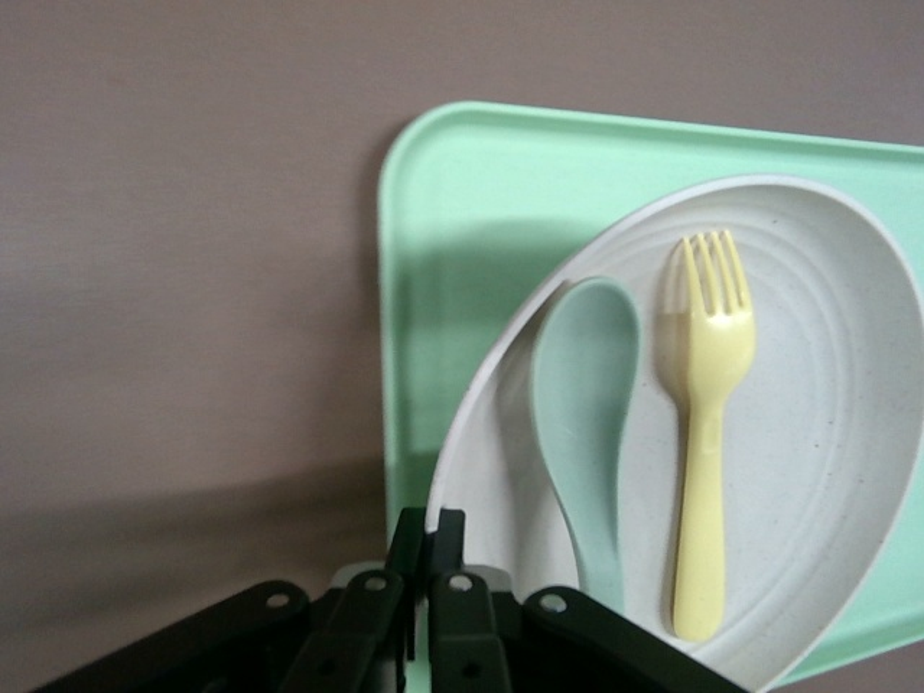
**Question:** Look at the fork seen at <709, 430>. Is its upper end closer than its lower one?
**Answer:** Yes.

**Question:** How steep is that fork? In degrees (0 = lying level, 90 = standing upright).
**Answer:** 6°.

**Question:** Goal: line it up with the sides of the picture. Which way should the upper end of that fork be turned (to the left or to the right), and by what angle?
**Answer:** Turn it to the left by 4°.

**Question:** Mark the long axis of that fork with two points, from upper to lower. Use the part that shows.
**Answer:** <722, 231> and <693, 642>

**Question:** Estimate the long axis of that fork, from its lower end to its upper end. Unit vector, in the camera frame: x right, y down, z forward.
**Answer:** x=-0.05, y=-0.97, z=-0.24

